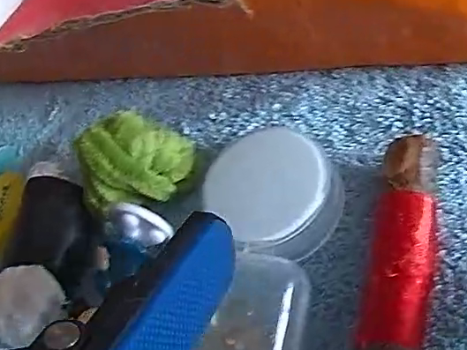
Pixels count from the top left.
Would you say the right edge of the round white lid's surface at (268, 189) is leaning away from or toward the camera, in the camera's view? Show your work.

Normal (right, down, forward): x=-0.38, y=-0.53, z=-0.76
Result: toward

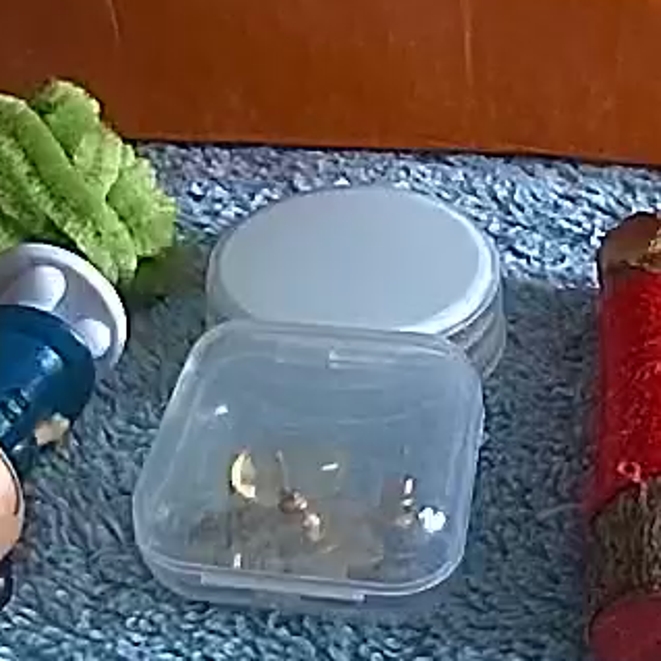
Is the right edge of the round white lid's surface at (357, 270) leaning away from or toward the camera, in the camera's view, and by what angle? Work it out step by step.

Normal (right, down, forward): x=-0.02, y=-0.81, z=-0.59
Result: toward by 1°

